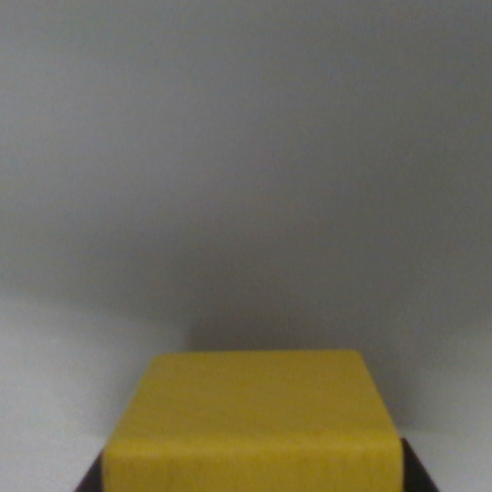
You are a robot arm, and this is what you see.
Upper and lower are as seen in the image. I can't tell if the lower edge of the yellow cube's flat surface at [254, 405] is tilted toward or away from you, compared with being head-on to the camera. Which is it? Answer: toward
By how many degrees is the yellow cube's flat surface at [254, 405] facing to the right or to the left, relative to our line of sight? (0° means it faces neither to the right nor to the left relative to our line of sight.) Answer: 0°
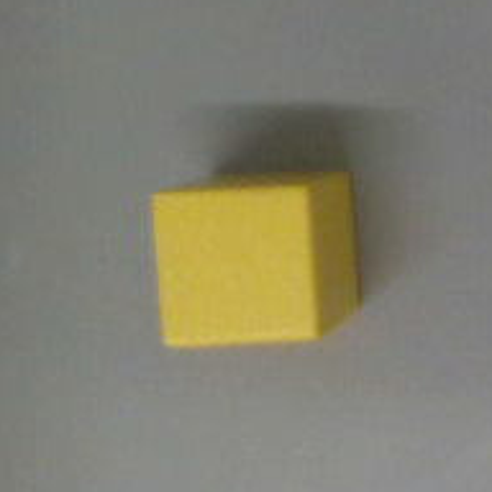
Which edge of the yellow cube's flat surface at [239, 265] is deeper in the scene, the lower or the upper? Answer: lower
